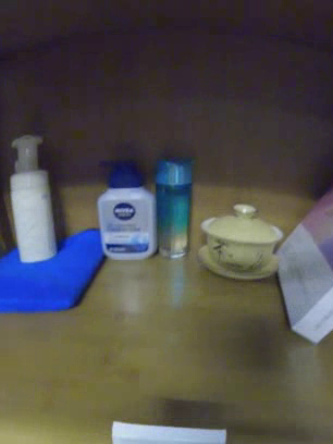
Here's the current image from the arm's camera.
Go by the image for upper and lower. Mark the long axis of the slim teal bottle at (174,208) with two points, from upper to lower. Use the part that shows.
(175,159) and (172,258)
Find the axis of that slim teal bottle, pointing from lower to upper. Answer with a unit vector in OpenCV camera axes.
[0.01, -0.92, -0.40]
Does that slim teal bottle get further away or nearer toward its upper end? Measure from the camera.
nearer
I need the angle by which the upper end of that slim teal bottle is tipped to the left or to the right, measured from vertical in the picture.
2 degrees to the right
